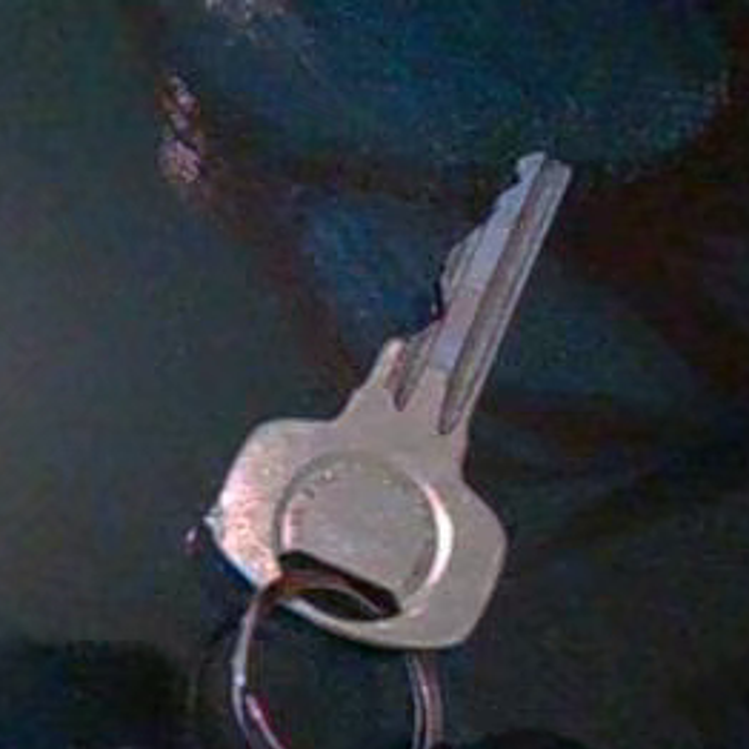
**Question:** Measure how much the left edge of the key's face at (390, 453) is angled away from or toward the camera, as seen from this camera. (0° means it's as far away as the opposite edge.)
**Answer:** toward by 17°

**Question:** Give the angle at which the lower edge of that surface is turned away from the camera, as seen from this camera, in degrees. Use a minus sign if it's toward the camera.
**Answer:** -20

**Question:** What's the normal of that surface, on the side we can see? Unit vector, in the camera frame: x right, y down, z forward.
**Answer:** (0.26, -0.38, -0.89)

